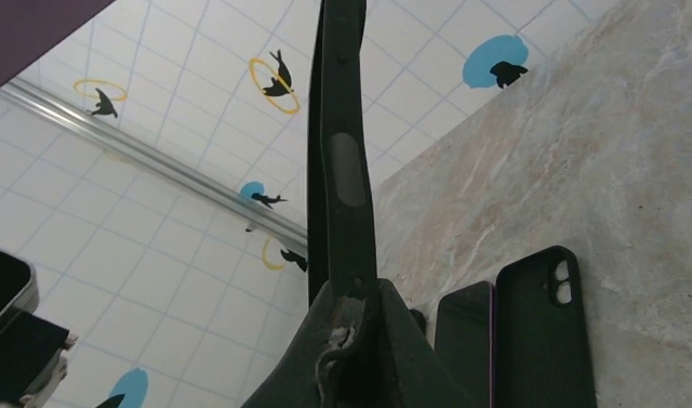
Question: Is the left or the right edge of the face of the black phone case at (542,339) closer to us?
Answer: Right.

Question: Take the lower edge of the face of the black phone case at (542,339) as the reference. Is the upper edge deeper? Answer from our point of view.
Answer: Yes.

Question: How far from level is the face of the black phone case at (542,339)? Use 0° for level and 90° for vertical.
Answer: 1°.

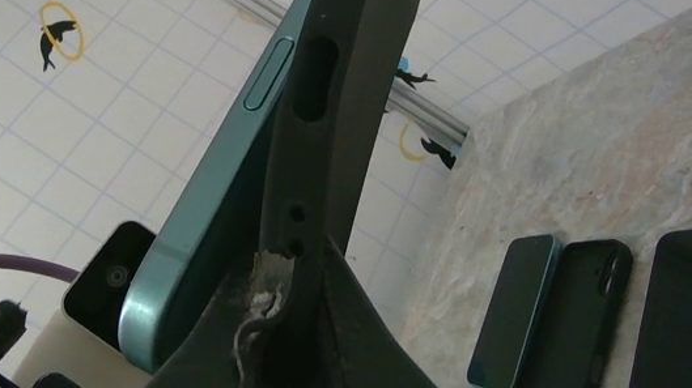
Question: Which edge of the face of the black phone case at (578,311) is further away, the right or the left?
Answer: Left.

